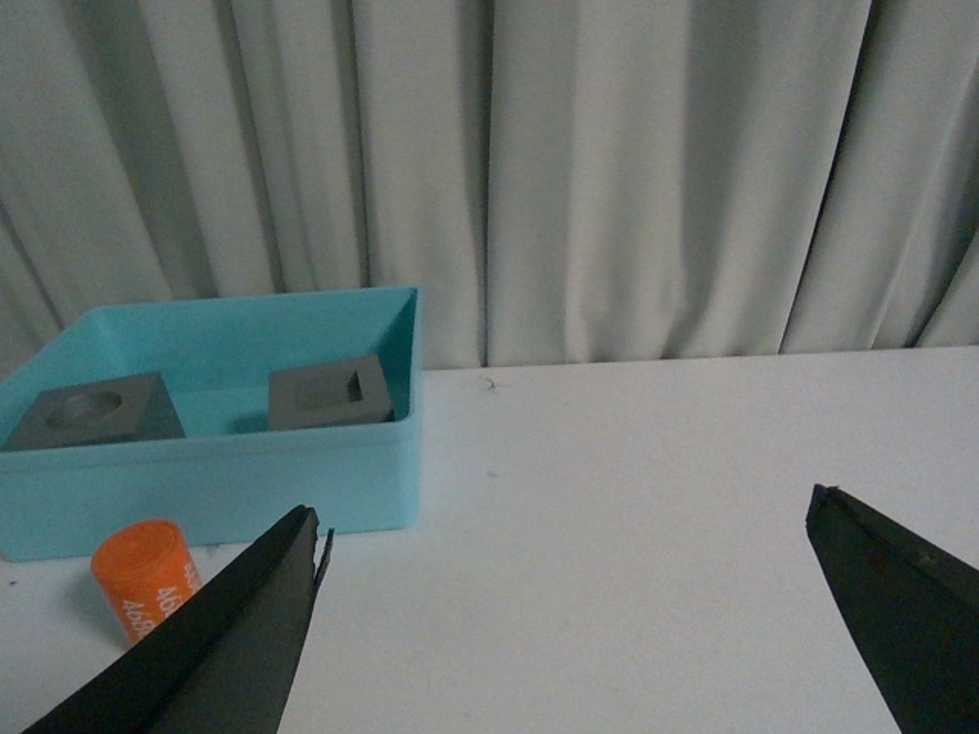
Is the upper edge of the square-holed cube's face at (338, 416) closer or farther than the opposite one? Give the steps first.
Normal (right, down, forward): (-0.05, -0.86, -0.51)
Result: farther
